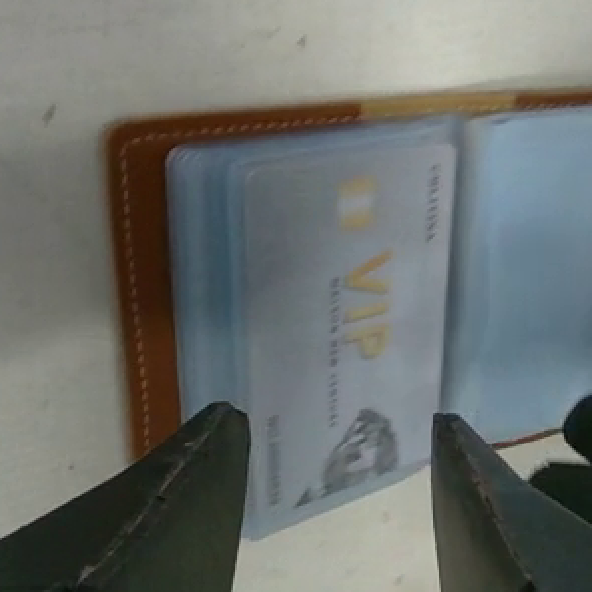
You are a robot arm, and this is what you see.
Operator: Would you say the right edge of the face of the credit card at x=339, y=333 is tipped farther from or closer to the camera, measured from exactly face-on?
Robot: farther from the camera
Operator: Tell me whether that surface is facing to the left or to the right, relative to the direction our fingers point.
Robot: to the right
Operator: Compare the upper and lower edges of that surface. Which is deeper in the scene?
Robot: the lower edge
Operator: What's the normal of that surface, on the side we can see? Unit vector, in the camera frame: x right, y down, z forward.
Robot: [0.47, 0.34, -0.82]
